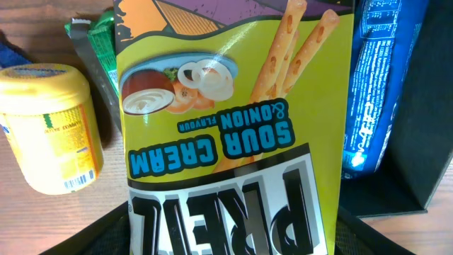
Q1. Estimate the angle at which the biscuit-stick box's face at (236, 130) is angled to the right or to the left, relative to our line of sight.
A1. left by 1°

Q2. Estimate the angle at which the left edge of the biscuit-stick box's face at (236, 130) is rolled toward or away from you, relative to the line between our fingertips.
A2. away by 3°

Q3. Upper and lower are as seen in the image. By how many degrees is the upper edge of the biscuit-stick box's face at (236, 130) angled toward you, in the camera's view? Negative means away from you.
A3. 3

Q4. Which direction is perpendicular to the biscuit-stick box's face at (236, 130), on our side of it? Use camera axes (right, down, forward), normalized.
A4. (-0.06, 0.04, -1.00)

